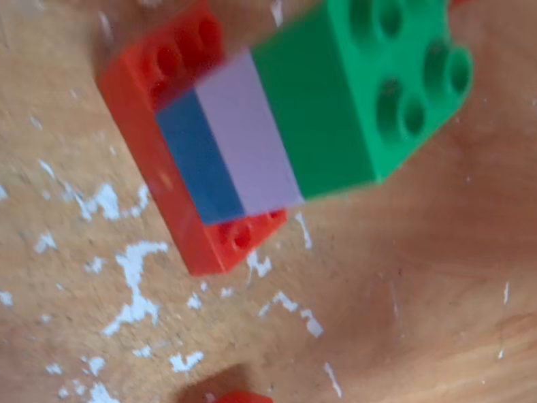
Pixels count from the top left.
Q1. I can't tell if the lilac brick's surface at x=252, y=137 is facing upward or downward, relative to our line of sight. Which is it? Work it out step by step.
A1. Normal (right, down, forward): [-0.61, 0.44, -0.66]
Result: down

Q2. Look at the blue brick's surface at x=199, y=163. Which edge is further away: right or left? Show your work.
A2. Normal (right, down, forward): [-0.60, 0.42, -0.68]
Result: left

